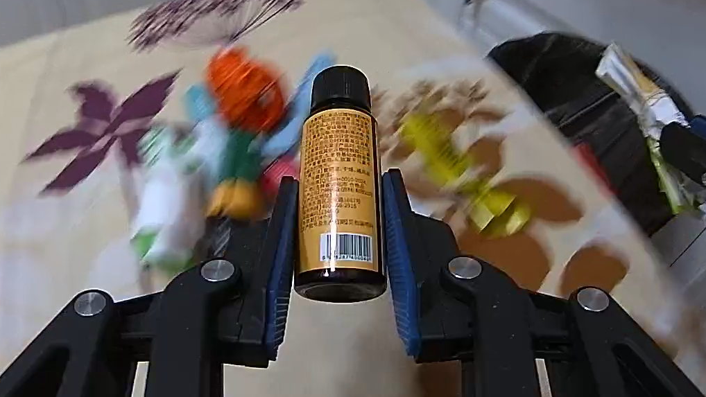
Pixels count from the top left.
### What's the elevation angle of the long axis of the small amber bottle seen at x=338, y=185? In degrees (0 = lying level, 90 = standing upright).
7 deg

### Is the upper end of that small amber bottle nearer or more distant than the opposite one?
more distant

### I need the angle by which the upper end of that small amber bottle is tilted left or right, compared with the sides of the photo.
0 deg

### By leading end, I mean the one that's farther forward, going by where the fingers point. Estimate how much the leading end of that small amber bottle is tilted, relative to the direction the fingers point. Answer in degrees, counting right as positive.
0

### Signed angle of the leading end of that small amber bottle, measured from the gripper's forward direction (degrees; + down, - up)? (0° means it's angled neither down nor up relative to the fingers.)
-30

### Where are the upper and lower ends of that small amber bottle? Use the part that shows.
x=338, y=66 and x=338, y=303

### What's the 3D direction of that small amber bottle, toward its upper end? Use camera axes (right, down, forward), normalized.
[-0.02, -0.87, 0.49]

